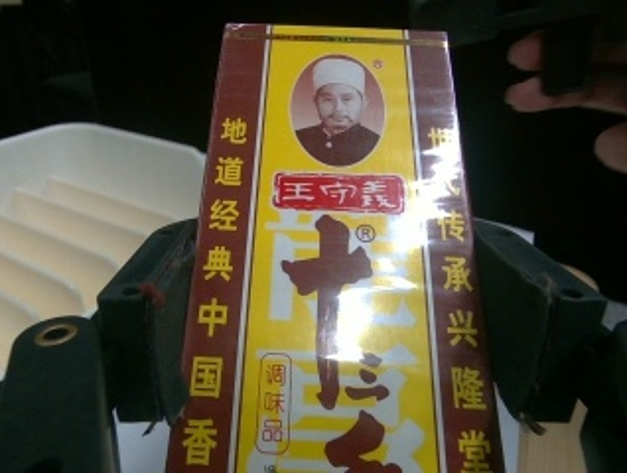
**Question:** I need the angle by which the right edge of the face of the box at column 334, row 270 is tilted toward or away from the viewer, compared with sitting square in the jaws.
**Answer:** 1 degree away from the viewer

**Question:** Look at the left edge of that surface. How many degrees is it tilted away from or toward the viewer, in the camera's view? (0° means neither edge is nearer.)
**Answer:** 7 degrees toward the viewer

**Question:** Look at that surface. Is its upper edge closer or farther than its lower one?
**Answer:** farther

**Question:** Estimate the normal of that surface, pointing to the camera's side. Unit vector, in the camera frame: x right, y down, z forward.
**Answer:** (0.06, -0.39, -0.92)

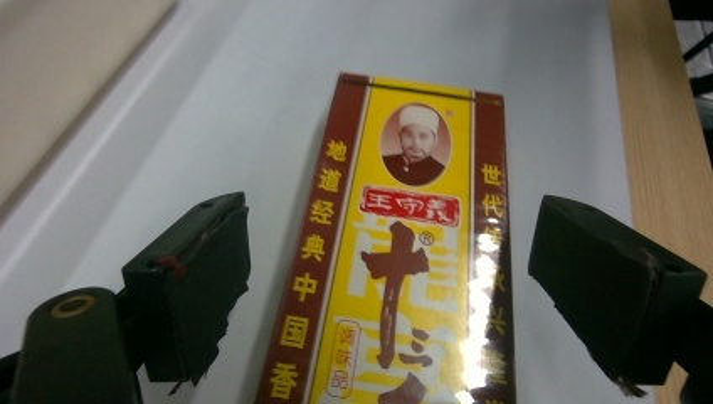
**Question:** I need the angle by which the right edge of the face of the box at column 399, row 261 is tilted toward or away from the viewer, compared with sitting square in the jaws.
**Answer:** 2 degrees away from the viewer

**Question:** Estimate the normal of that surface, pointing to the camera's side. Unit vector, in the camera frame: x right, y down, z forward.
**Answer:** (0.03, -0.49, -0.87)

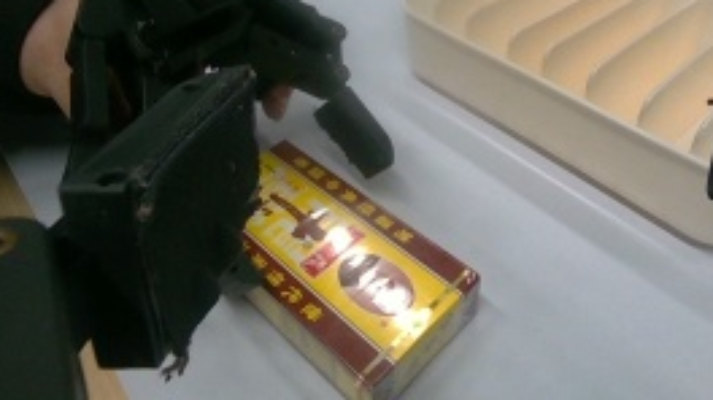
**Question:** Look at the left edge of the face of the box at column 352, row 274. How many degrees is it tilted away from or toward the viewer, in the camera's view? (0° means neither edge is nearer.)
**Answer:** 5 degrees away from the viewer

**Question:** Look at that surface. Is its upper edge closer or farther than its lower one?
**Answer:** farther

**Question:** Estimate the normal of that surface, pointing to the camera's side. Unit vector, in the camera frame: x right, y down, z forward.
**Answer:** (-0.06, -0.70, -0.71)

